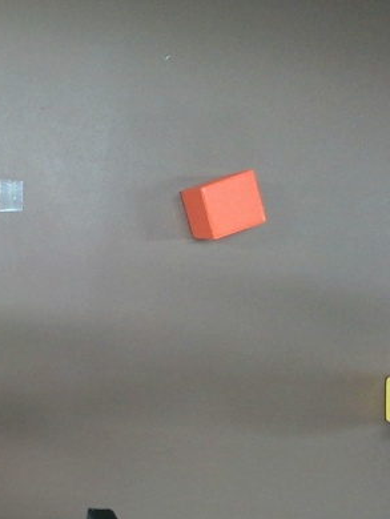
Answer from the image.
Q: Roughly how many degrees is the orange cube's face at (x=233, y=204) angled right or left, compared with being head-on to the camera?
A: Right by 27 degrees
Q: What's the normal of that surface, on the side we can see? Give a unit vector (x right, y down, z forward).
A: (0.39, 0.11, -0.91)
